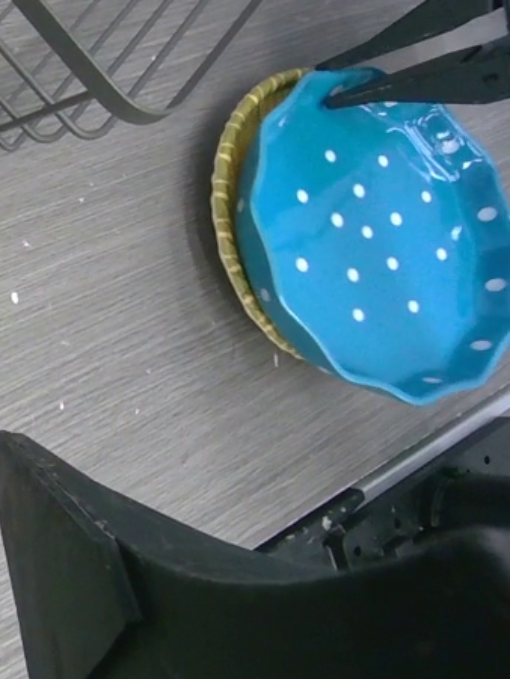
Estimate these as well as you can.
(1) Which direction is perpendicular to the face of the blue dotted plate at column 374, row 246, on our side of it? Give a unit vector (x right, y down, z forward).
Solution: [0.75, -0.08, -0.66]
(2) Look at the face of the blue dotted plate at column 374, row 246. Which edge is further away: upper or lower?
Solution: upper
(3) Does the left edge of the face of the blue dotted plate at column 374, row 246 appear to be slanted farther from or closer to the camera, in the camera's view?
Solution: closer
